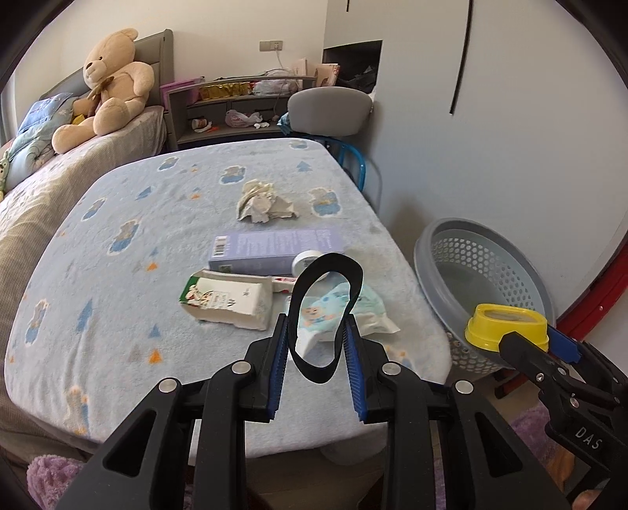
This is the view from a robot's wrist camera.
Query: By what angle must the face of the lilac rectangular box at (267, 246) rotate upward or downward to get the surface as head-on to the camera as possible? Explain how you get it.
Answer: Normal (right, down, forward): [0.07, -0.70, -0.71]
Result: Turn it 47 degrees down
